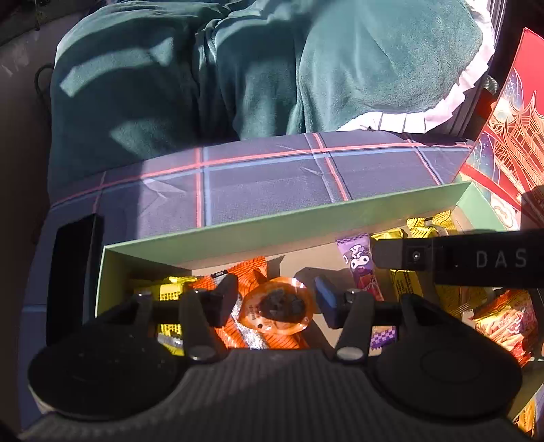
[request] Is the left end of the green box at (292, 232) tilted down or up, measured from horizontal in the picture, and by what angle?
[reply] 11 deg down
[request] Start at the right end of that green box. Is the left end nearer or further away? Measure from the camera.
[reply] nearer
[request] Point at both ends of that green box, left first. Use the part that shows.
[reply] (85, 268) and (496, 187)
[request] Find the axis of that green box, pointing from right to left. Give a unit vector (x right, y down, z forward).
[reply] x=-0.98, y=0.18, z=-0.11
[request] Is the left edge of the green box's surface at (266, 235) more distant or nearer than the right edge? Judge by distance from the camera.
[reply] nearer
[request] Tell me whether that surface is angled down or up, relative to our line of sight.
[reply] down
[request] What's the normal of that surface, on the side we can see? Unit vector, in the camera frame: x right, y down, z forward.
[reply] x=0.22, y=0.74, z=-0.63
